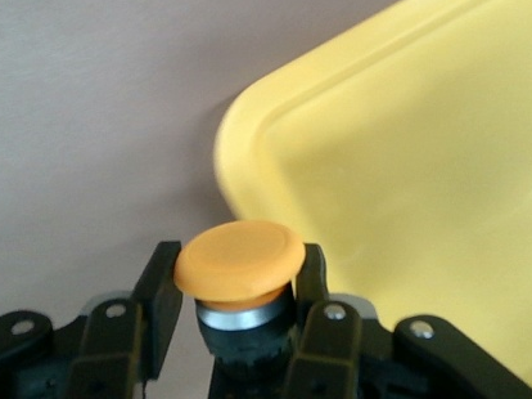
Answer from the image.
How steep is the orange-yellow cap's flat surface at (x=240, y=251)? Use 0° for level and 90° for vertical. 81 degrees.
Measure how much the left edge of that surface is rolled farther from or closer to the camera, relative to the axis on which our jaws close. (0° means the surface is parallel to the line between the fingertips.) Farther by 4 degrees.
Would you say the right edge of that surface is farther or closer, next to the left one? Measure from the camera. Closer.
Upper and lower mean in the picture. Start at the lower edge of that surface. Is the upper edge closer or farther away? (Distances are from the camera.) Farther away.
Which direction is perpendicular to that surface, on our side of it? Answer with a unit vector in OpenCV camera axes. (-0.09, -0.88, -0.46)
